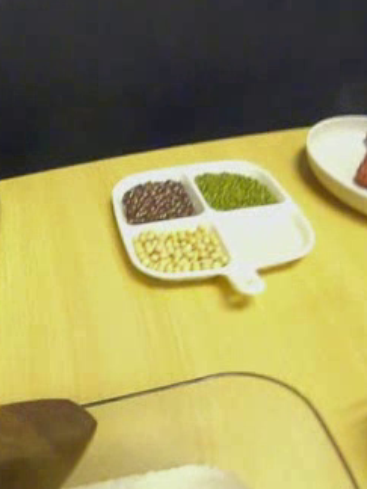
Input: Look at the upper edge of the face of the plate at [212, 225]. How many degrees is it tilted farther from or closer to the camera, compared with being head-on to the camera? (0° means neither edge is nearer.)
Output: 52 degrees farther from the camera
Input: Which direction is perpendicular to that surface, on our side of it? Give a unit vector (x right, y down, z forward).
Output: x=-0.02, y=-0.77, z=-0.64
